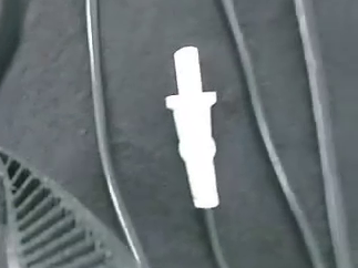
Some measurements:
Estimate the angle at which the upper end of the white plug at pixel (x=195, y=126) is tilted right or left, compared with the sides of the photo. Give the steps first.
Ends: upper (x=184, y=47); lower (x=207, y=208)
Result: Left by 8 degrees.
